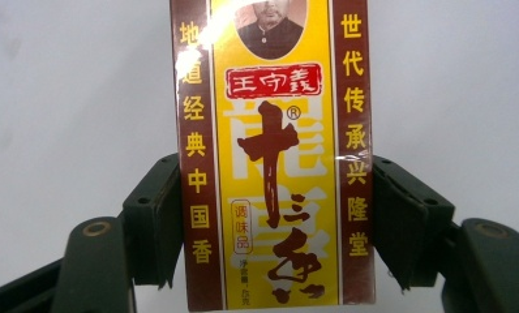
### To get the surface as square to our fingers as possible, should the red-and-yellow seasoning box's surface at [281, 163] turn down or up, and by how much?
Turn it 15° down

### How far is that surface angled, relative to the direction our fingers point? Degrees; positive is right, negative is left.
-1

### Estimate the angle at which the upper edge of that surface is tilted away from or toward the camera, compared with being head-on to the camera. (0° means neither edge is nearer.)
4° toward

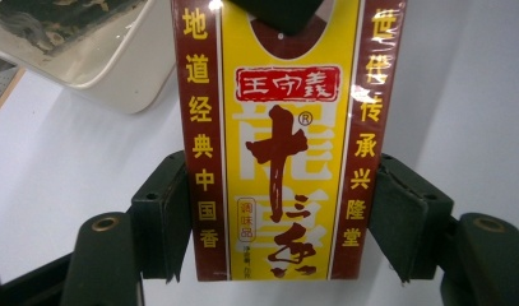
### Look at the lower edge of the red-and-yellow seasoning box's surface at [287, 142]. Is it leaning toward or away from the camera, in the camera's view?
Away

